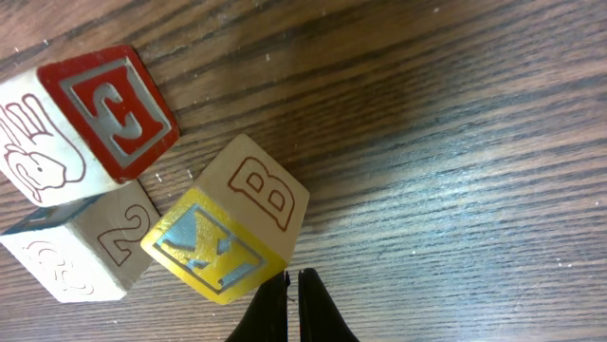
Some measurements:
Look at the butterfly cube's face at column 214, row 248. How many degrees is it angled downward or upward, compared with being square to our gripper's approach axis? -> 1 deg down.
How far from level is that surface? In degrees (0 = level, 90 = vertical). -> 6 deg.
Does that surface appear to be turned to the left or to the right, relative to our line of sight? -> Left.
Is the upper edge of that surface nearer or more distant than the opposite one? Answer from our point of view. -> Nearer.
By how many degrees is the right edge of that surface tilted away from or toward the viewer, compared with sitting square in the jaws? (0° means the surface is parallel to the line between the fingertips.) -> 7 deg toward.
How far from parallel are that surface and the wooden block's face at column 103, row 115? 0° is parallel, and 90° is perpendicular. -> 84 deg.
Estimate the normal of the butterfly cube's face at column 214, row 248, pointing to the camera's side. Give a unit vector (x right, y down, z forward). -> (-0.11, 0.43, -0.90)
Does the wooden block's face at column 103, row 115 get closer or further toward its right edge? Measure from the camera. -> Further.
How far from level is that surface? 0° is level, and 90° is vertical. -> 90 deg.
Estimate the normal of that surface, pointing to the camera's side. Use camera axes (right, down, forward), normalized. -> (0.92, -0.22, -0.33)
